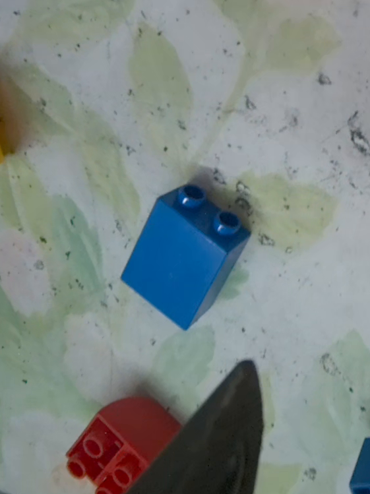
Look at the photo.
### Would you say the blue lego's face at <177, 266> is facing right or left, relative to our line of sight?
Left.

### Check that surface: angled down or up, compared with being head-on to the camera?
Down.

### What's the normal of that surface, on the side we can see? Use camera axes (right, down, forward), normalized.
[-0.58, 0.39, -0.72]

